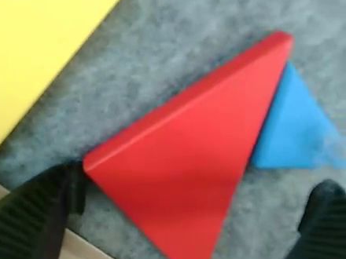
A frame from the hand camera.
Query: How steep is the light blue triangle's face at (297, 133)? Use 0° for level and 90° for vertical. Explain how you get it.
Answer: Normal (right, down, forward): [0.19, 0.54, -0.82]
Up: [0.18, 0.51, -0.84]
Result: 2 degrees
